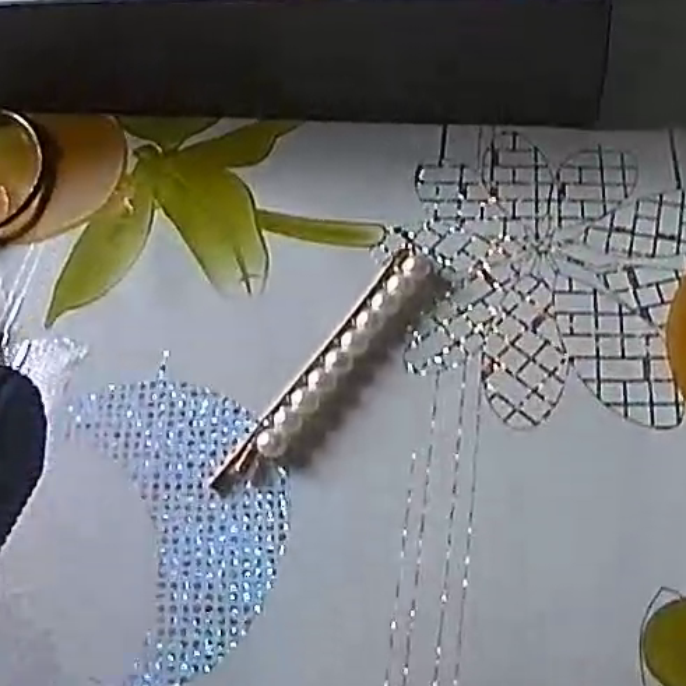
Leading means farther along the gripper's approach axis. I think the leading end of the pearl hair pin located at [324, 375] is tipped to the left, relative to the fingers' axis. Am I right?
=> No.
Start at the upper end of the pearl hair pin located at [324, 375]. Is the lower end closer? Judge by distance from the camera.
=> Yes.
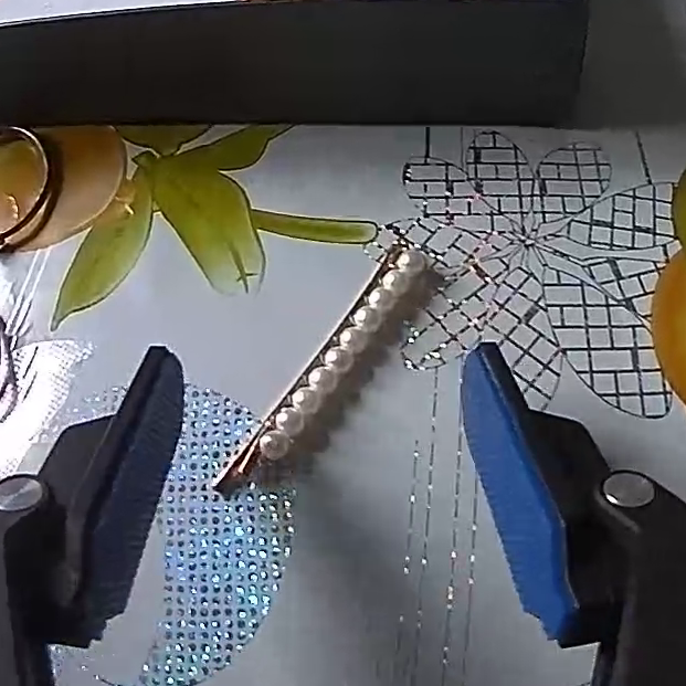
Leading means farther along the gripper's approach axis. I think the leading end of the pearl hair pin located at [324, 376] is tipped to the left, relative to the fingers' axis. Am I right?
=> No.
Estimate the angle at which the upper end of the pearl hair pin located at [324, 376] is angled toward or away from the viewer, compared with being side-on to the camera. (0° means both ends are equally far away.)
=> Away from the viewer by 16°.
